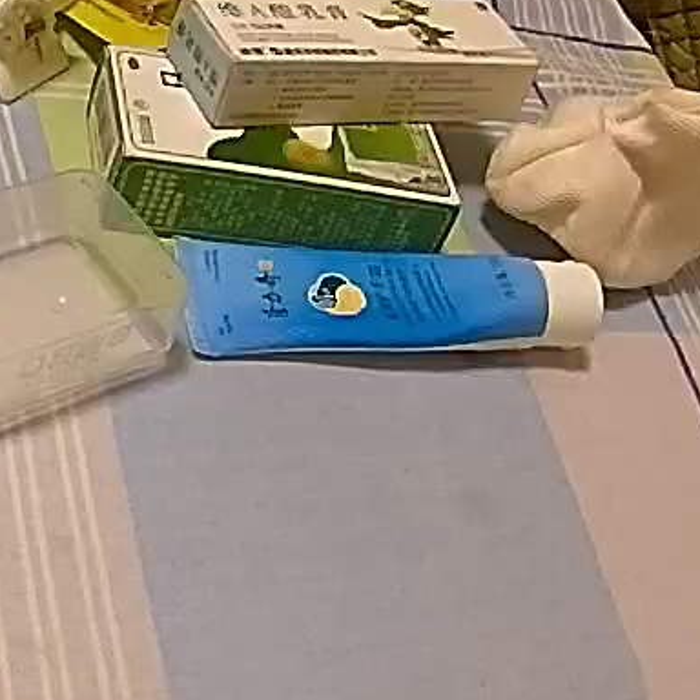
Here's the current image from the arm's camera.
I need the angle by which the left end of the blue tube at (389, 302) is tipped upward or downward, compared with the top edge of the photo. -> 1° up.
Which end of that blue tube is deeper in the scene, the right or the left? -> Right.
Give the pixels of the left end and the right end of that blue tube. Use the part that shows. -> (177, 299) and (600, 308)
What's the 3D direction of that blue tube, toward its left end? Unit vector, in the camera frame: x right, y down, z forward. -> [-0.97, -0.01, -0.24]
